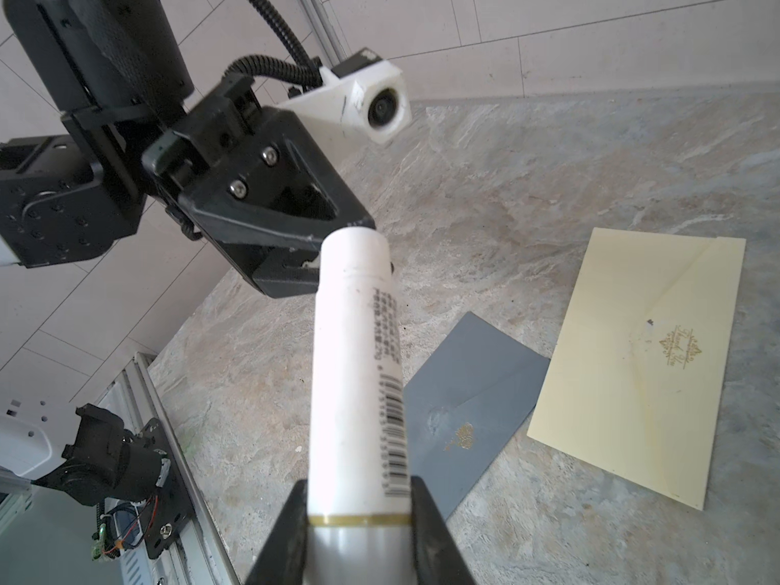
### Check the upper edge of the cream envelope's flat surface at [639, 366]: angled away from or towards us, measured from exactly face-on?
away

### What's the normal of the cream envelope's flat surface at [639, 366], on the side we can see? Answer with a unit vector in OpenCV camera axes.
(-0.38, -0.56, -0.74)

